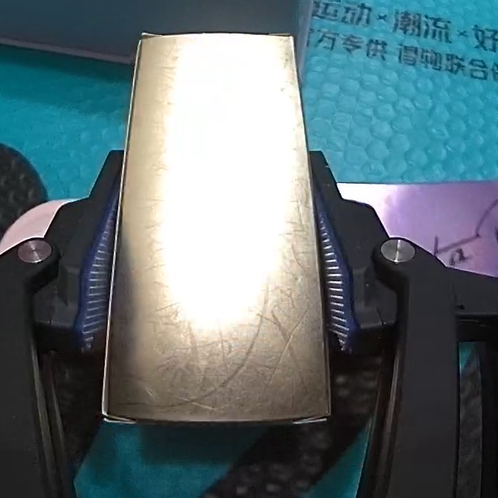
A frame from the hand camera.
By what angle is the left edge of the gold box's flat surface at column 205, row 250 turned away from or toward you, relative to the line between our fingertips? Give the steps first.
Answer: Normal (right, down, forward): (0.01, -0.28, -0.96)
Line between the fingertips: (1.00, -0.01, 0.07)
Result: 3 degrees away from me
